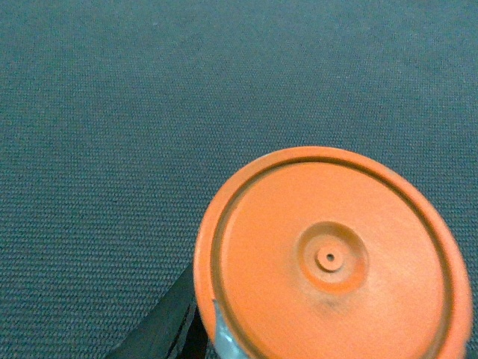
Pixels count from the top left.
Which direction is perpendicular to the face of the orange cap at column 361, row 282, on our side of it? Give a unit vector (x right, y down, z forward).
(-0.02, -0.32, -0.95)
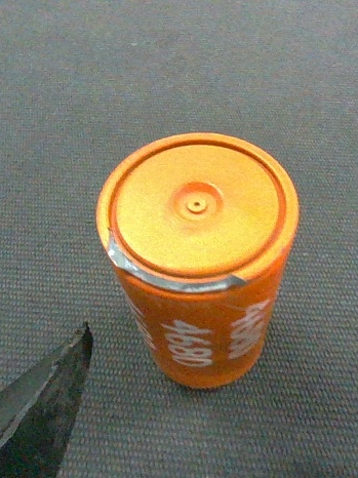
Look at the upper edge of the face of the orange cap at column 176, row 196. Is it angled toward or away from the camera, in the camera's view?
Away from the camera.
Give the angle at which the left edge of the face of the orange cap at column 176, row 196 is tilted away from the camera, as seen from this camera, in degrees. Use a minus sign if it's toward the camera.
2
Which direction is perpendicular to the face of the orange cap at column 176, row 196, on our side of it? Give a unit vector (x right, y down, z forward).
(-0.02, -0.57, -0.82)
